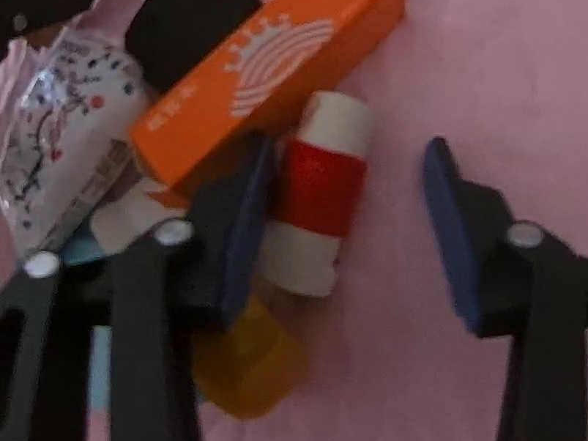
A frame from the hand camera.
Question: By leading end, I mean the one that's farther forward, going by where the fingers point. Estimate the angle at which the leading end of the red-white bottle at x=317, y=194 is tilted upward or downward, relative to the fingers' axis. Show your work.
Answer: Ends: upper x=344, y=93; lower x=290, y=294
Axis, lower to upper (right, down, forward): (0.26, -0.96, -0.04)
Fingers: (0.10, -0.61, 0.79)
Result: Up by 53°.

